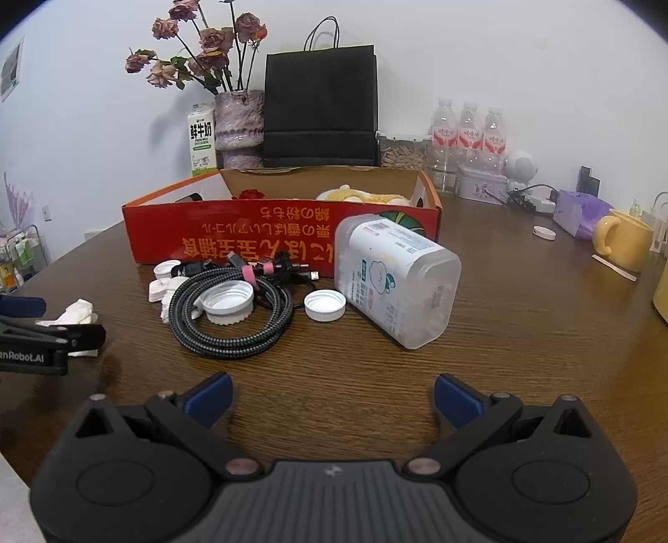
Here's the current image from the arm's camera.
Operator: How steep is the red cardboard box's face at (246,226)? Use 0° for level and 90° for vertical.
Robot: 88°.
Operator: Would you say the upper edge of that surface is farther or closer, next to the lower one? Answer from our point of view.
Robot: Closer.
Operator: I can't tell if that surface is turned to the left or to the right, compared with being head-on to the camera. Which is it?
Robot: Left.
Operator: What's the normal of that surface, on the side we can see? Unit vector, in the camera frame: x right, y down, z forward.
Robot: (-0.19, 0.48, -0.86)
